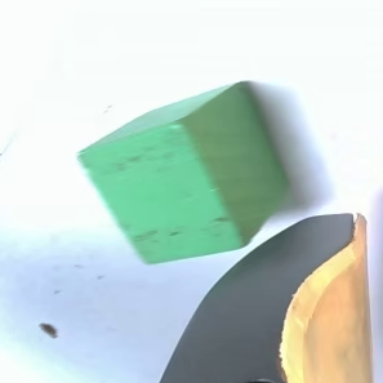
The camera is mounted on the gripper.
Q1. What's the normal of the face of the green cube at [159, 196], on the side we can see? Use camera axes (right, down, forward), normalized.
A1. x=-0.48, y=0.45, z=-0.76

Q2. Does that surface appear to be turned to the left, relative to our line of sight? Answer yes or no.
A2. Yes

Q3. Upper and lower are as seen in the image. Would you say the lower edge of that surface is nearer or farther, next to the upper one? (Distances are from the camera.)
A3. Farther

